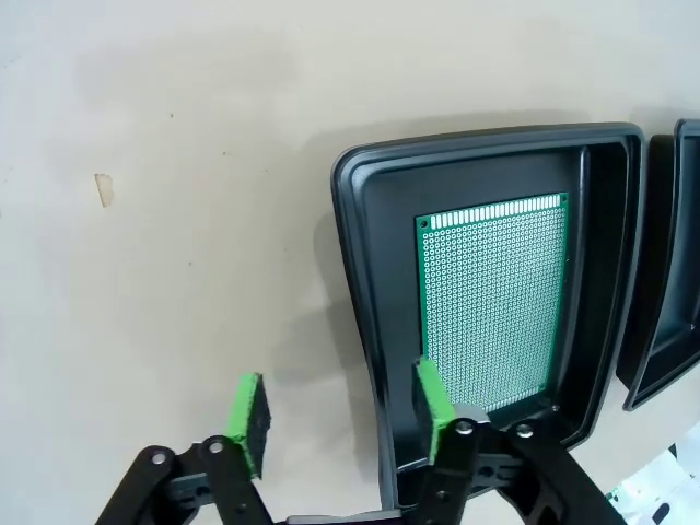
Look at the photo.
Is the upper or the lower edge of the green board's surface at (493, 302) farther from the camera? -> Lower
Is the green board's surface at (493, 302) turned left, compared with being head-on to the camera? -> No
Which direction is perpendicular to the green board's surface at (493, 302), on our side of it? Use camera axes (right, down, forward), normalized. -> [0.23, 0.35, -0.91]
